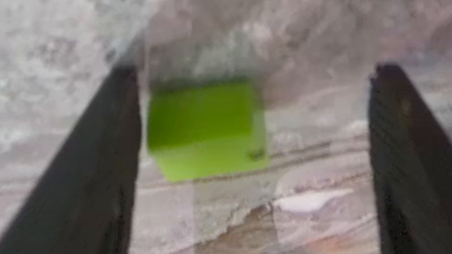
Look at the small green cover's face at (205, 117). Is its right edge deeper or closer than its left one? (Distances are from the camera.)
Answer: closer
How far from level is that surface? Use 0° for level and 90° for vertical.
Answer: 78 deg
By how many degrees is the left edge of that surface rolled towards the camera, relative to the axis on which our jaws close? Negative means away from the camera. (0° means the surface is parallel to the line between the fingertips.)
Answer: -6
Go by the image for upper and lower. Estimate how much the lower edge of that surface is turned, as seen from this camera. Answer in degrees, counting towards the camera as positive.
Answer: 5
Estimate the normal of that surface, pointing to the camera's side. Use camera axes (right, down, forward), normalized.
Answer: [-0.14, -0.07, -0.99]
